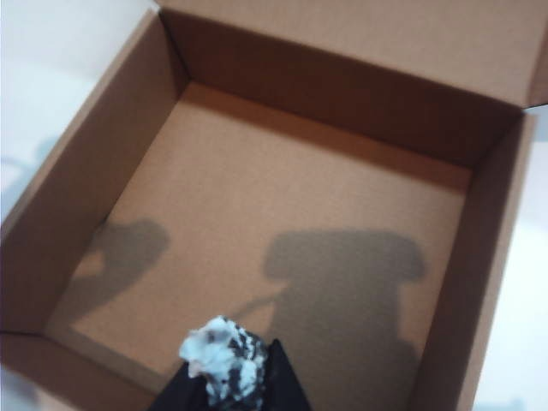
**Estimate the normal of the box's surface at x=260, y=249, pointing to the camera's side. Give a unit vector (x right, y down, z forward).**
x=-0.09, y=-0.34, z=-0.94

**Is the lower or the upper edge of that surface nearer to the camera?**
lower

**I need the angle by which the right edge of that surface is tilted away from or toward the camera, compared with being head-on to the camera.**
7° toward

